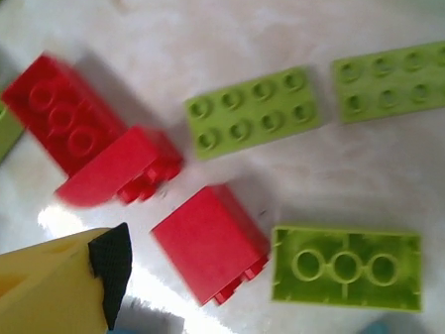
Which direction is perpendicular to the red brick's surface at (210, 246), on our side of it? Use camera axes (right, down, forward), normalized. [-0.32, -0.02, -0.95]
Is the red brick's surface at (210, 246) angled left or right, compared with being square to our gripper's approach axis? Left.
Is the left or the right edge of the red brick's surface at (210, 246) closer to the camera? Right.
